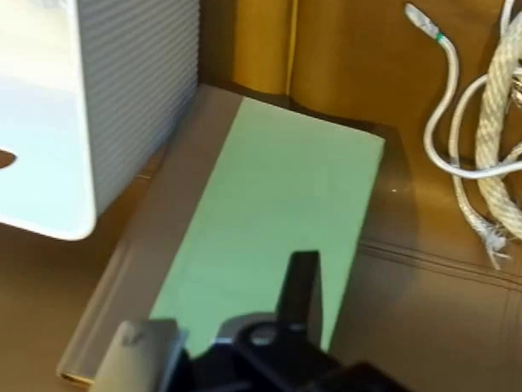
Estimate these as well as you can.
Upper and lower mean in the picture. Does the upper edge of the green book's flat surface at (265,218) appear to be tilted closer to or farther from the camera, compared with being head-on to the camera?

farther

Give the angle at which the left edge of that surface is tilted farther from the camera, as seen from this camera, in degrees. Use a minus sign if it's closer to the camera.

-3

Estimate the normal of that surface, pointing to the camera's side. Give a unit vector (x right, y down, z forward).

[0.04, -0.49, -0.87]

